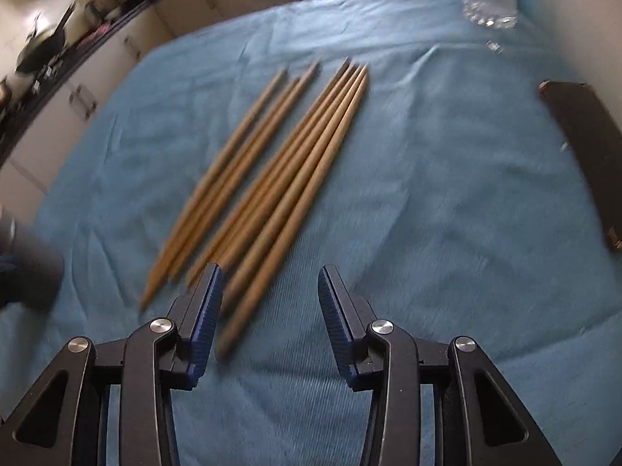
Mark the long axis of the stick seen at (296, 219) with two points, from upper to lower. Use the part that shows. (367, 78) and (218, 357)
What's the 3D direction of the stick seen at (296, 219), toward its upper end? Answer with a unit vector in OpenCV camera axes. [0.43, -0.85, 0.32]
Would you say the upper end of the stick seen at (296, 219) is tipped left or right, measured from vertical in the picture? Right.
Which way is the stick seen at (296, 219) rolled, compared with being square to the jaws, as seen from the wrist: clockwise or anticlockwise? Clockwise.
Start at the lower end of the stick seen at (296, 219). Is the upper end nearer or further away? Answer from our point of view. Further away.
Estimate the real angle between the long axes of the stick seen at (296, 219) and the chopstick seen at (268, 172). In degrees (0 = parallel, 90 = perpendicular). 5°.
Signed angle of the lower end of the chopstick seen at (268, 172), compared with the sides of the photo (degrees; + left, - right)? 36
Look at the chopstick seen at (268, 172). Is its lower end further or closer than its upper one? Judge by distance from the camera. Closer.
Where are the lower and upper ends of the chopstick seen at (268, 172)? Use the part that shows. (187, 286) and (351, 60)
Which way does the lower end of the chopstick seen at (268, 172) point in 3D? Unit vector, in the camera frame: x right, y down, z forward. [-0.50, 0.82, -0.29]
